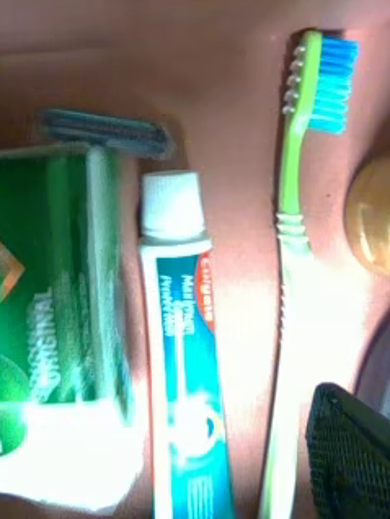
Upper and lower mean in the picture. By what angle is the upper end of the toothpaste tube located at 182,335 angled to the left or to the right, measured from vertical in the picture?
Left by 4 degrees
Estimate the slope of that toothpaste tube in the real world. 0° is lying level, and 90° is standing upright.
2 degrees
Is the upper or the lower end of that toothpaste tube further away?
Lower
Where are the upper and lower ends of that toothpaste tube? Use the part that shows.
169,172 and 196,518
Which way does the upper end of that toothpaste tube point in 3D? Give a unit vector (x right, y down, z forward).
(-0.07, -0.98, -0.16)
